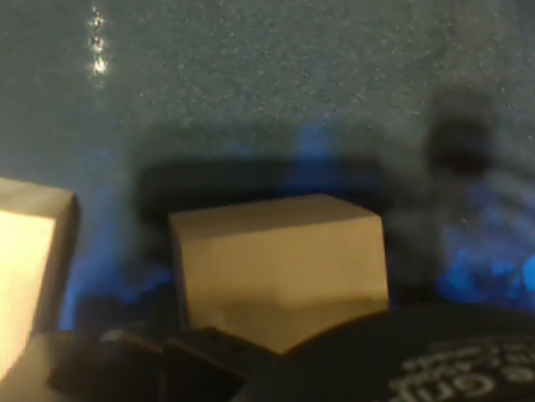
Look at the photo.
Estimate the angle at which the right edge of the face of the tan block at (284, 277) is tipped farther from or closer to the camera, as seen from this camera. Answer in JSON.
{"direction": "farther", "degrees": 16}
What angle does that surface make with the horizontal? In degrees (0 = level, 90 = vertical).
1 deg
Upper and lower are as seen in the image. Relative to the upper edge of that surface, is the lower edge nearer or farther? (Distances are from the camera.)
Farther
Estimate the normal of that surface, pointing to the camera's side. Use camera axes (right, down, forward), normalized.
[0.24, 0.12, -0.96]
